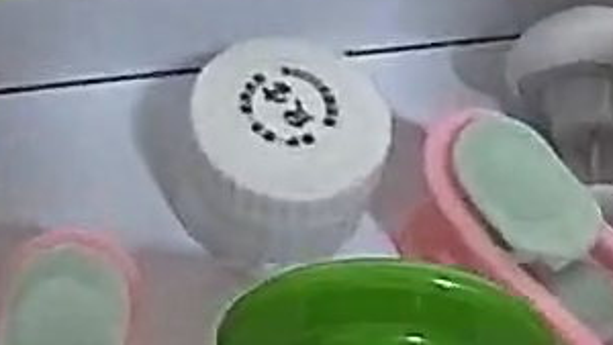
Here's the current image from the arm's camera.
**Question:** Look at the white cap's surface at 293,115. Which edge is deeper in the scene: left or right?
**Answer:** right

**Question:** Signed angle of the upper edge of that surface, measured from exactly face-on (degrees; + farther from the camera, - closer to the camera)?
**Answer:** 34

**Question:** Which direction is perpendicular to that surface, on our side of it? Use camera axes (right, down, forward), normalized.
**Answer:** (0.18, -0.51, -0.84)

